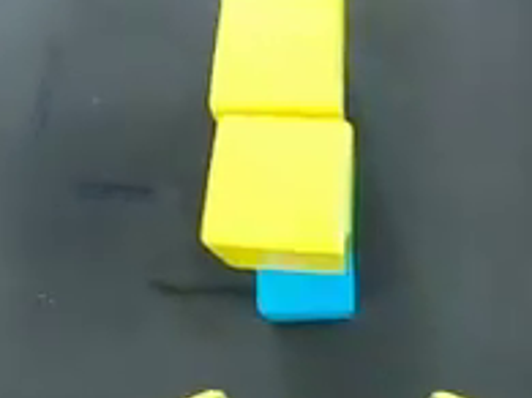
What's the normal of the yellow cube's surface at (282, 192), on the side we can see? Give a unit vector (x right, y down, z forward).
x=-0.15, y=-0.28, z=-0.95
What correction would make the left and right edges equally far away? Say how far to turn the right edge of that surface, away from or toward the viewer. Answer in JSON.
{"turn": "away", "degrees": 8}
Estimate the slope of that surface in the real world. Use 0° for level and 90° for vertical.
0 degrees
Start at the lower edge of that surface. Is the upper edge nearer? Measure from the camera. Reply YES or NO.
NO
